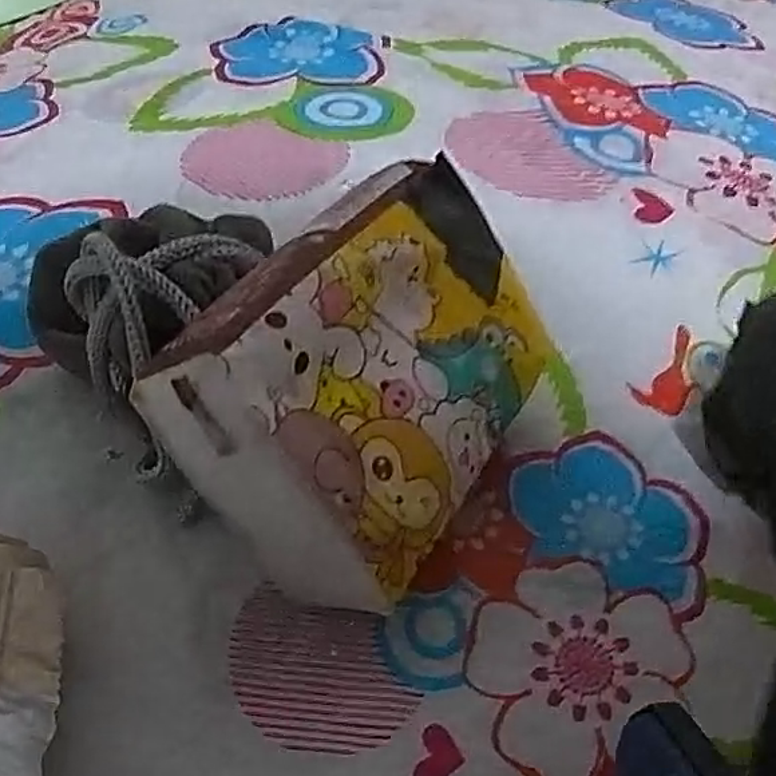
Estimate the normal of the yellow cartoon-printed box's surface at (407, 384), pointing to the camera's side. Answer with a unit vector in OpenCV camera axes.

(0.64, -0.25, -0.73)

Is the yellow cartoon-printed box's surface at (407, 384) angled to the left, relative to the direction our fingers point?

no

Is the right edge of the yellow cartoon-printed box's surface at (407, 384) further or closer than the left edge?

further

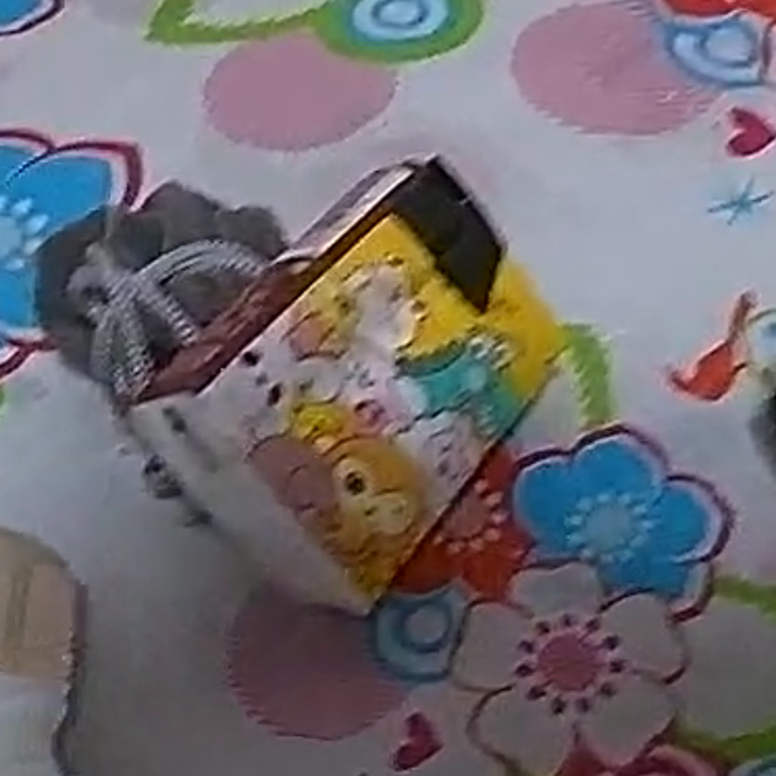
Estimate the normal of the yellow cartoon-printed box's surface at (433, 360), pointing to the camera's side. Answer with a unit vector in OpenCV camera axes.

(0.49, -0.21, -0.85)

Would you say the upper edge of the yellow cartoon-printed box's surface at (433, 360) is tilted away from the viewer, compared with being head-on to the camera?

yes

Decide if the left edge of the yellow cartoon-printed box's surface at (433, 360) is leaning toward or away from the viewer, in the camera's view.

toward the viewer

